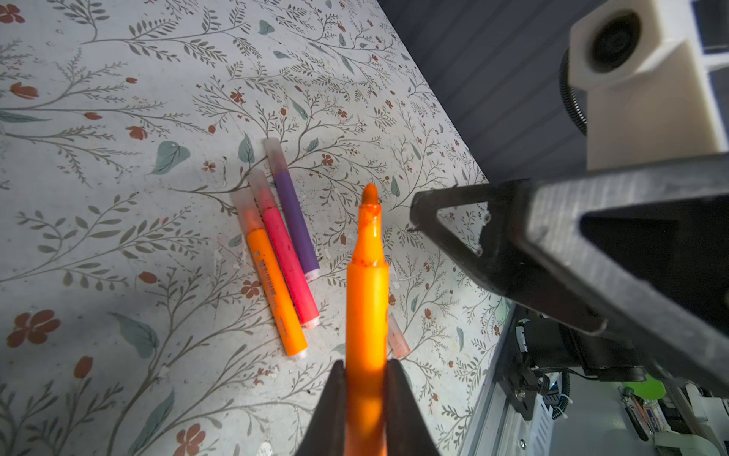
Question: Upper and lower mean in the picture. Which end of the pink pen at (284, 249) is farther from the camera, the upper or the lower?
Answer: Upper.

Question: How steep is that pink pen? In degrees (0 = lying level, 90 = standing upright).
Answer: 0 degrees.

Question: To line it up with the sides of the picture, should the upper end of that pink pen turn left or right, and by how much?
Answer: Turn it right by 21 degrees.

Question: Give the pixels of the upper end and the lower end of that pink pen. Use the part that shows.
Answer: (254, 169) and (313, 327)

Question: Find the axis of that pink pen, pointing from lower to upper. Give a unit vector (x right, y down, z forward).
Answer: x=-0.42, y=-0.89, z=0.17

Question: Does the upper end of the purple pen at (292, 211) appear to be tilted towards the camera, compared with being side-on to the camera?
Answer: No.

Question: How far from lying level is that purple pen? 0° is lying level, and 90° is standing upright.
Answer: 0 degrees.

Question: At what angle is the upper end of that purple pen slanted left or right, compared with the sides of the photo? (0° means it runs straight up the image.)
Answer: Left by 17 degrees.

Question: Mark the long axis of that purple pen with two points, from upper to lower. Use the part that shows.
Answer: (270, 138) and (313, 279)

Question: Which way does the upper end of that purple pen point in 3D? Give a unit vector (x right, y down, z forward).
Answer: x=-0.36, y=-0.90, z=0.23

